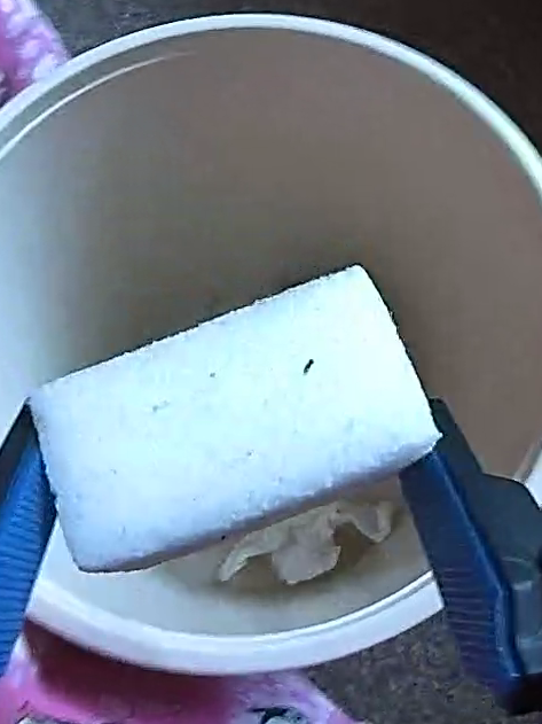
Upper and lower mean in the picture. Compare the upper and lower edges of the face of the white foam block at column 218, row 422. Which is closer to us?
The lower edge
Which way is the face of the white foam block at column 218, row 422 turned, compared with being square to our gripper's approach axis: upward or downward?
Upward
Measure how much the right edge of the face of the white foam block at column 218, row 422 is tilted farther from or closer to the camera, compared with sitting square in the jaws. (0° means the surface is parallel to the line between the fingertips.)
Closer to the camera by 6 degrees
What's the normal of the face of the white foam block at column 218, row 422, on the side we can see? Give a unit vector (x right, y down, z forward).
(-0.04, -0.25, -0.97)
